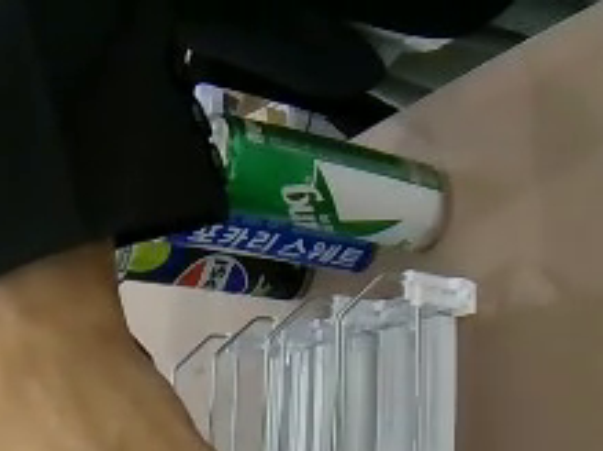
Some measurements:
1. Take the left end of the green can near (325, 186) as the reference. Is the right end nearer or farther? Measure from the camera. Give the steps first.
Ends: right (445, 216); left (205, 161)
Axis, left to right (right, down, forward): [0.90, 0.17, 0.39]
Result: farther
